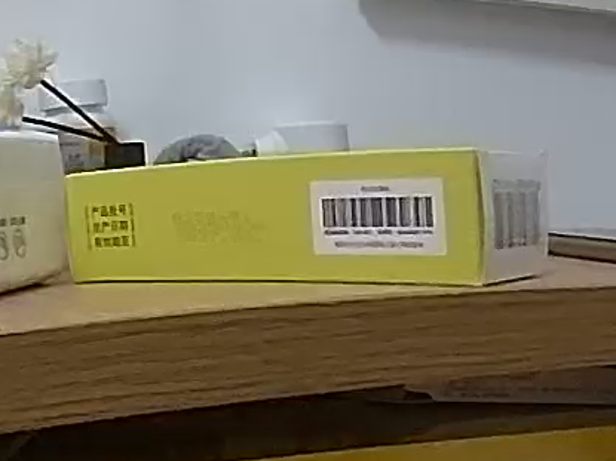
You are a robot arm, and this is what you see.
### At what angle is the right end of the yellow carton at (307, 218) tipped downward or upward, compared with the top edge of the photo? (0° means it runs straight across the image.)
1° up.

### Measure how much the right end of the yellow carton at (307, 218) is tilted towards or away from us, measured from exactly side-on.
35° towards.

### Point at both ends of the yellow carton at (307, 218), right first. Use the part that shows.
(546, 222) and (68, 226)

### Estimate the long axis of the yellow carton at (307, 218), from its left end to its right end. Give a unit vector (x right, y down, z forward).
x=0.83, y=-0.01, z=-0.55

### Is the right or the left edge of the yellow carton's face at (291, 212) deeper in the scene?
Left.

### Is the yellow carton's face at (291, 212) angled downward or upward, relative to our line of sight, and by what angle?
1° down.

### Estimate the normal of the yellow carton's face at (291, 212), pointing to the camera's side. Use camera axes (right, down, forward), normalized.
x=-0.55, y=0.03, z=-0.83

